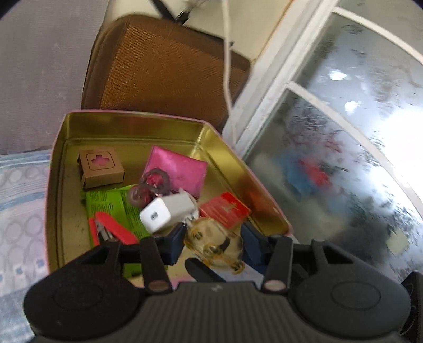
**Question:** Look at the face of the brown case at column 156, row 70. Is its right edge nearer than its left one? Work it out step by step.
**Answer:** Normal (right, down, forward): [0.52, 0.68, -0.52]
Result: Nope

